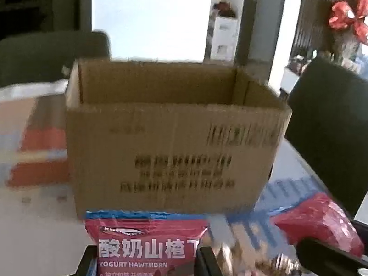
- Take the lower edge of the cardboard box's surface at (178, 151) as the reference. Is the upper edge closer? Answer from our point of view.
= yes
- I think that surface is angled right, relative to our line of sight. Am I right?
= yes
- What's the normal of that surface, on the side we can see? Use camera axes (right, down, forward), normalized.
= (0.20, 0.55, -0.81)
